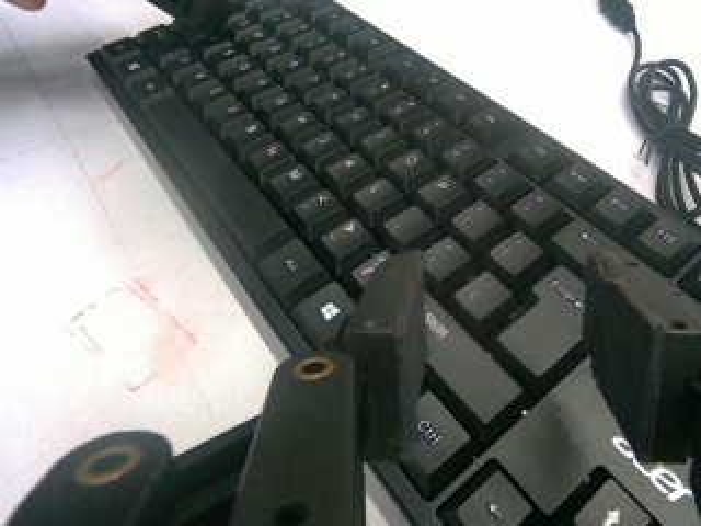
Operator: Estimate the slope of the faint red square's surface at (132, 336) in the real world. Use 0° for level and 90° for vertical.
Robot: 0°
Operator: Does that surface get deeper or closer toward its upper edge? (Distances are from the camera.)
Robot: deeper
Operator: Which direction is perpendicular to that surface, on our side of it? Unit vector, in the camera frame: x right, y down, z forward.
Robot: (-0.19, -0.61, -0.77)
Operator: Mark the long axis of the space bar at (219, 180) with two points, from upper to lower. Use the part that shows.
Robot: (158, 100) and (273, 250)
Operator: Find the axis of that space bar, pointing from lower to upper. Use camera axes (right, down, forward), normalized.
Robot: (-0.51, -0.60, 0.61)
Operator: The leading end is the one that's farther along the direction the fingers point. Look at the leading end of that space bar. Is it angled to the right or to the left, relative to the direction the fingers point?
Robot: left
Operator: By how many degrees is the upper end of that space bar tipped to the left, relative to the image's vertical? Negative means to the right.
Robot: 37
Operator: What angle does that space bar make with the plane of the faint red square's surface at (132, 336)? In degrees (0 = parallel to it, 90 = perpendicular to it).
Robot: 1°
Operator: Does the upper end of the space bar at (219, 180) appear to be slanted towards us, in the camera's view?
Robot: no
